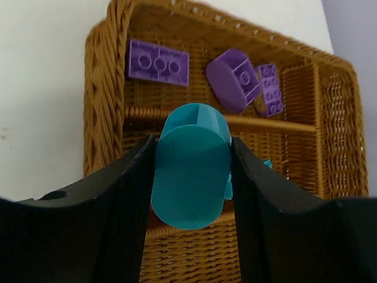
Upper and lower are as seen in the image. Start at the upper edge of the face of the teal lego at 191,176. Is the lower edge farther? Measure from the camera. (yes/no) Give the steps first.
Normal (right, down, forward): (-0.03, 0.36, -0.93)
Result: Yes.
